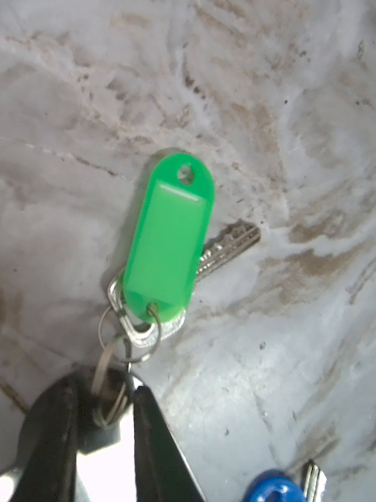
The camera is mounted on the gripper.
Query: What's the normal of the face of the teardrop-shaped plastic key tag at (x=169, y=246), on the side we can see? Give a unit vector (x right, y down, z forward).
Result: x=0.45, y=0.10, z=-0.89
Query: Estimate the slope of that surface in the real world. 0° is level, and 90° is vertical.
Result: 2°
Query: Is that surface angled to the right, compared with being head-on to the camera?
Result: yes
